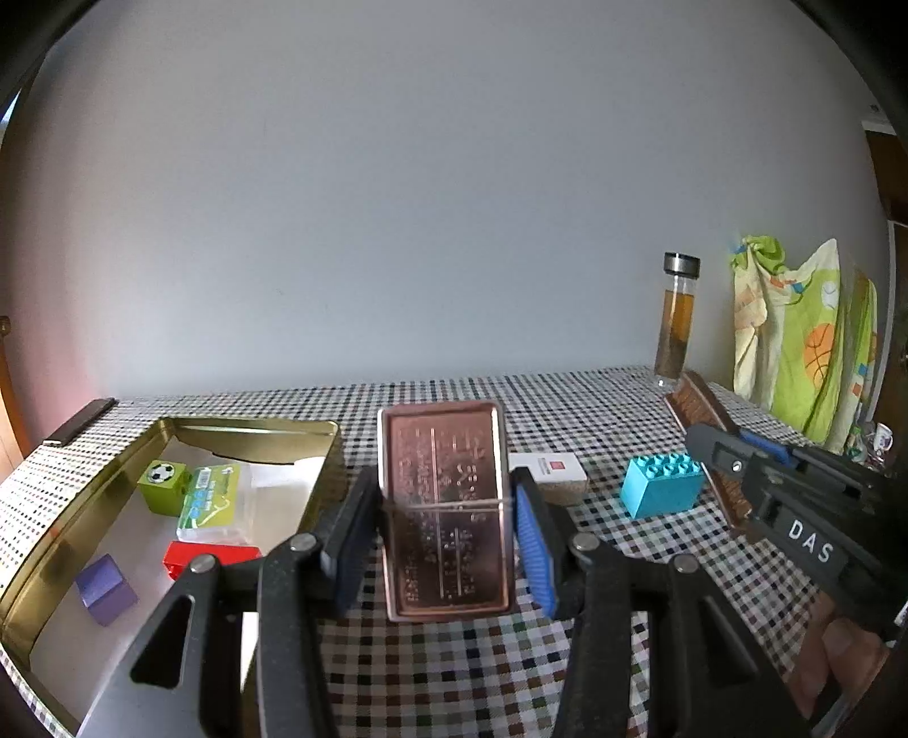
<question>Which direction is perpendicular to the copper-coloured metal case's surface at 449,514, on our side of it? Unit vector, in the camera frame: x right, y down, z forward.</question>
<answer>(0.02, -0.34, -0.94)</answer>
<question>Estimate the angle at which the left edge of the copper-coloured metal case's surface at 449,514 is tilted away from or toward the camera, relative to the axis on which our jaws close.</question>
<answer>Away by 1°.</answer>
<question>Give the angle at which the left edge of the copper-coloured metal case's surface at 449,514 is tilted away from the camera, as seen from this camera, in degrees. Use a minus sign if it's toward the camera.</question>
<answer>0</answer>
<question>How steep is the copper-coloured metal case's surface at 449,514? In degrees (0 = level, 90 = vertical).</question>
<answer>51°.</answer>
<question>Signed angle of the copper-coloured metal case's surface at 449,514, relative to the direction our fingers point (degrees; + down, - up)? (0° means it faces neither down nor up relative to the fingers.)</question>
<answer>-32</answer>
